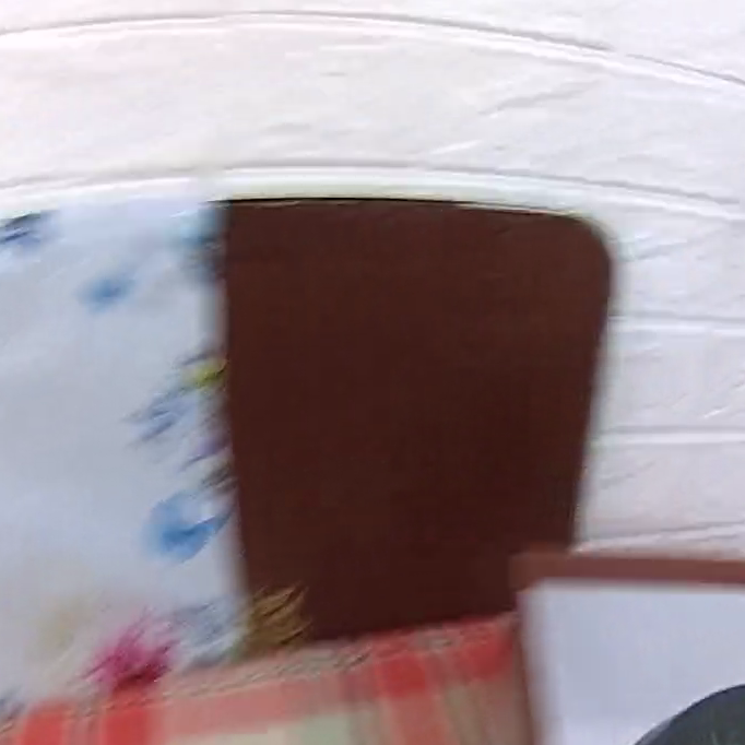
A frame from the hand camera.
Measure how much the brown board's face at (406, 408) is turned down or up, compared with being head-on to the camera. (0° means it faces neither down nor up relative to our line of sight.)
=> Down by 18 degrees
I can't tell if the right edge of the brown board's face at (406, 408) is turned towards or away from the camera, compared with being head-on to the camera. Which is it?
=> Away
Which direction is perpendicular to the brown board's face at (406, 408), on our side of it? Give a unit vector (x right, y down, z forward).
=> (0.22, 0.26, -0.94)
